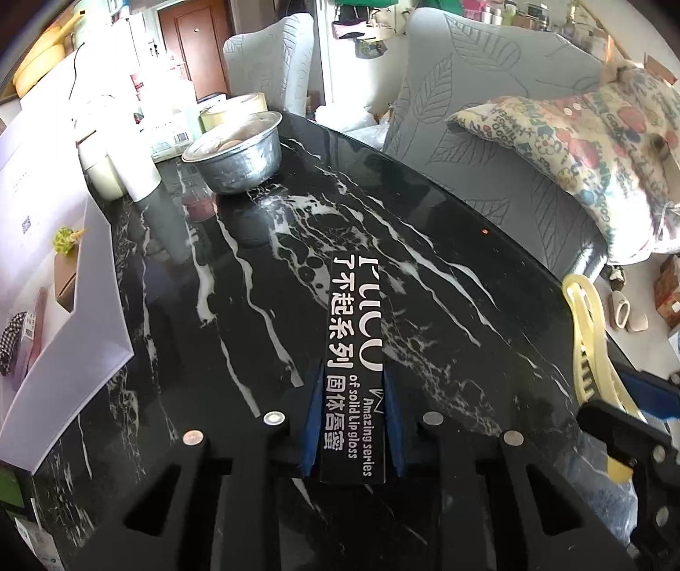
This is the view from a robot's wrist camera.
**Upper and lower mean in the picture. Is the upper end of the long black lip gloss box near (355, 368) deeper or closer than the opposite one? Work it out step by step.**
Ends: upper (357, 250); lower (352, 484)
Axis, lower to upper (right, down, forward): [0.05, -0.79, 0.61]
Result: deeper

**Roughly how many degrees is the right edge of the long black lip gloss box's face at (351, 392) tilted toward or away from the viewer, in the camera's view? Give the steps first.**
Normal (right, down, forward): [-0.05, -0.60, -0.79]
Result: 1° toward

